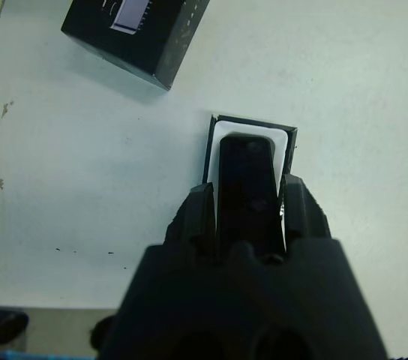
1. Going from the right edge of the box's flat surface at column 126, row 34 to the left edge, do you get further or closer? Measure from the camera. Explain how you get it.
Normal (right, down, forward): (-0.19, 0.10, -0.98)
Result: Further.
